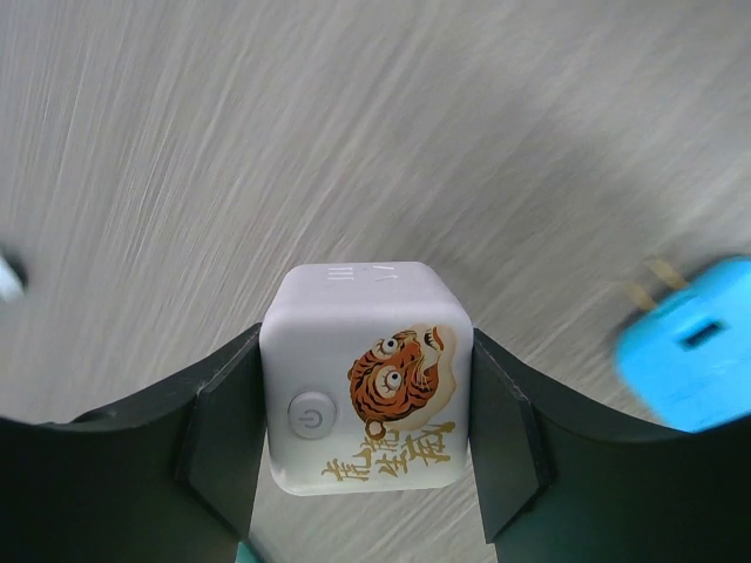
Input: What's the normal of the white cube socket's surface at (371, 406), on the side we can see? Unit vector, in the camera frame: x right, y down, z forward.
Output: [0.06, 0.16, -0.99]
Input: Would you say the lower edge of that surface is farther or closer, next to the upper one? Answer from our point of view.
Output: Farther.
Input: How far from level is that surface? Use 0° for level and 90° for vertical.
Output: 33°.
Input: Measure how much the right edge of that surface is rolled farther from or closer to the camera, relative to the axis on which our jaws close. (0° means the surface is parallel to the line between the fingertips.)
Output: 3° farther.
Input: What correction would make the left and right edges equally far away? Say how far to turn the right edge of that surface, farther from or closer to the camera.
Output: Turn it 3° closer to the camera.
